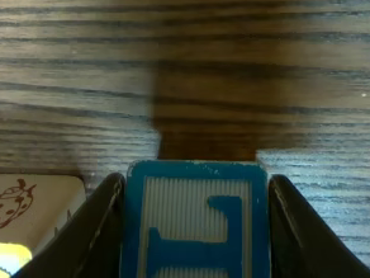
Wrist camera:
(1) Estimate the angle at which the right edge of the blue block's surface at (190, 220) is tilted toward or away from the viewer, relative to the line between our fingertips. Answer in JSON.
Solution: {"direction": "toward", "degrees": 1}
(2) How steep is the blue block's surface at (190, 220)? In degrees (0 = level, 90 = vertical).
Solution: 37°.
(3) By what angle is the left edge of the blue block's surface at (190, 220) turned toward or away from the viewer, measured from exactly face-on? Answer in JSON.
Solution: {"direction": "away", "degrees": 2}
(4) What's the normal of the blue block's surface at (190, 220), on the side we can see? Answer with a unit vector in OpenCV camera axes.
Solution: (-0.05, -0.21, -0.98)
